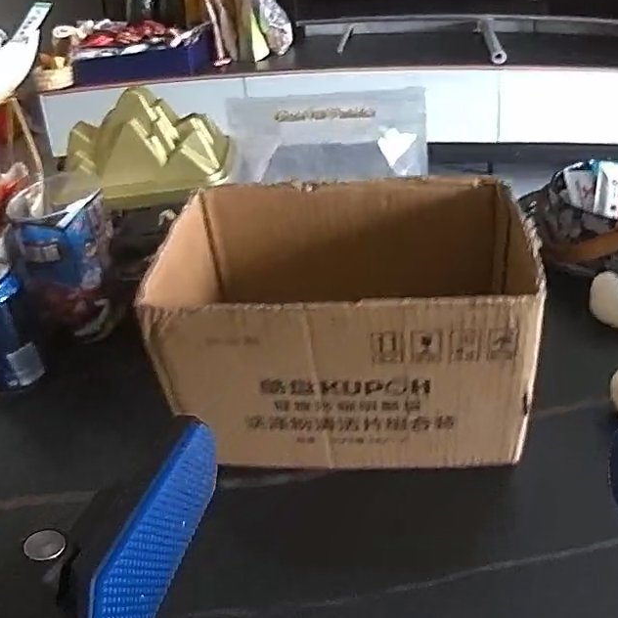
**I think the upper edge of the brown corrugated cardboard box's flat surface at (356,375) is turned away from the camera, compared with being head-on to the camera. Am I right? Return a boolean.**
False

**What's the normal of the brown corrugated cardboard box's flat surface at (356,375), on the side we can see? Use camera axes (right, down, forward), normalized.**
[-0.12, 0.64, -0.76]

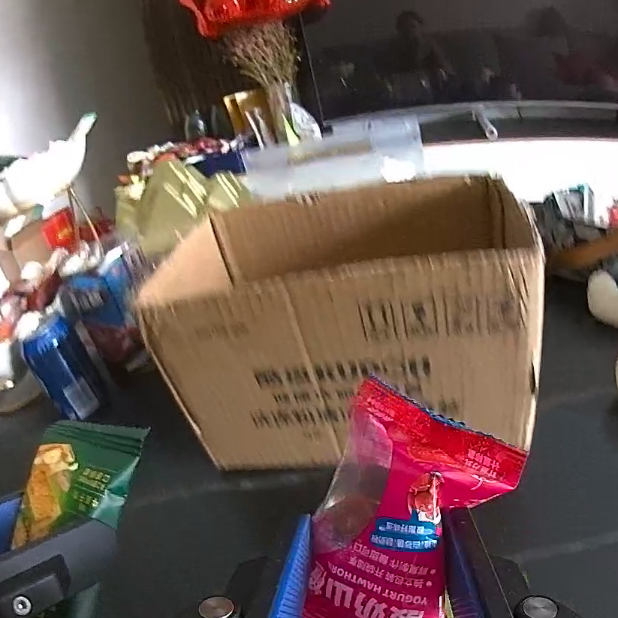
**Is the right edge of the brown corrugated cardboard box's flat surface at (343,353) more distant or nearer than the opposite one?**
Nearer.

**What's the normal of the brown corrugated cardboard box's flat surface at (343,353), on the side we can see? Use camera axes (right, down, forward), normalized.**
[-0.18, 0.56, -0.81]

